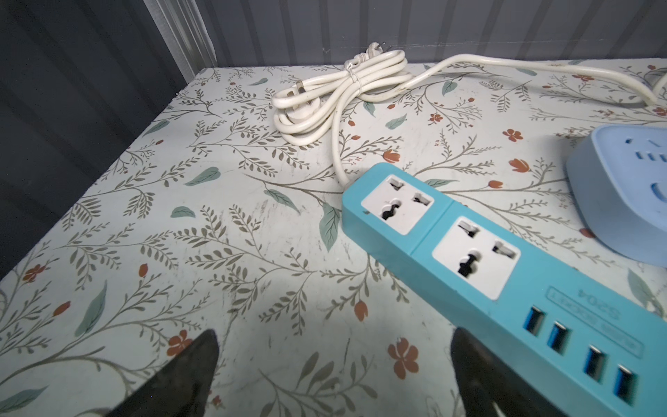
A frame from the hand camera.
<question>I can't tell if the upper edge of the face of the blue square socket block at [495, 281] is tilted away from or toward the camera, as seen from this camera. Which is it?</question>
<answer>away</answer>
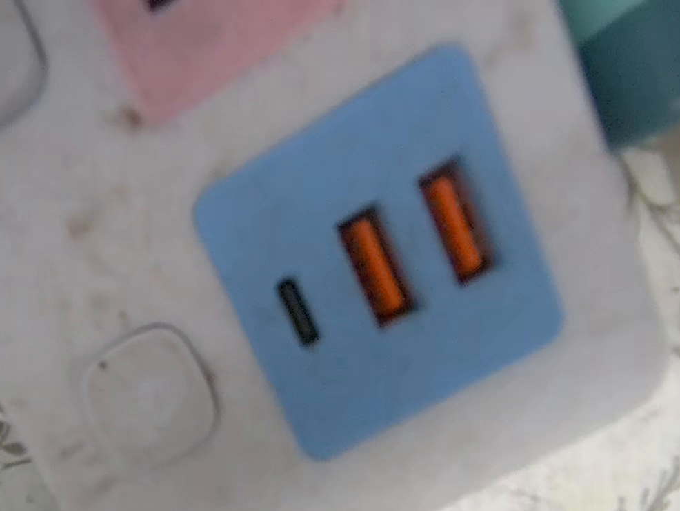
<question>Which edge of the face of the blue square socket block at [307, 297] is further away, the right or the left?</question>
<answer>right</answer>
